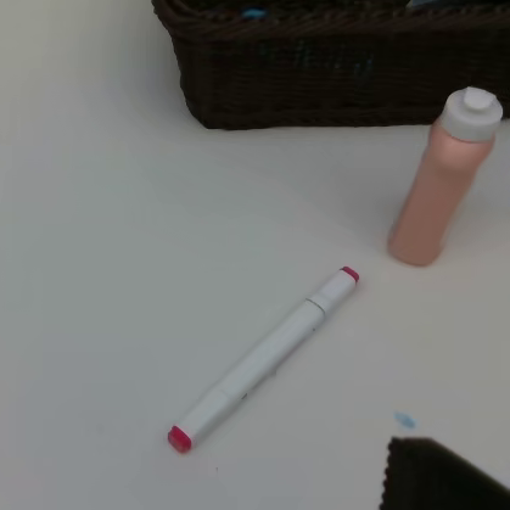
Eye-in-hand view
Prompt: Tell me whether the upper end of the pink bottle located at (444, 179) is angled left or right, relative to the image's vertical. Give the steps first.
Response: Ends: upper (483, 90); lower (407, 262)
Result: right

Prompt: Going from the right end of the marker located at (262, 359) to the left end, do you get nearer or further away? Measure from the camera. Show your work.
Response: Ends: left (173, 446); right (354, 270)
Axis, right to left (right, down, forward): x=-0.64, y=0.57, z=-0.51
Result: nearer

